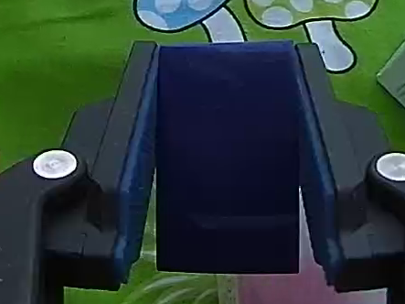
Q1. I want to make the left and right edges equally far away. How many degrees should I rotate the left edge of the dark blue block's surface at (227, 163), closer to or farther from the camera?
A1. turn it closer to the camera by 1°

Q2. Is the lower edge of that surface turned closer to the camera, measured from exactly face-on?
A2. no

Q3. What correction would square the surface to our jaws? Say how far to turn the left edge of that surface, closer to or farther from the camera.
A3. turn it closer to the camera by 2°

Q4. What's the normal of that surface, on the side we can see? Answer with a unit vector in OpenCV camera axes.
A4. [-0.05, 0.16, -0.98]

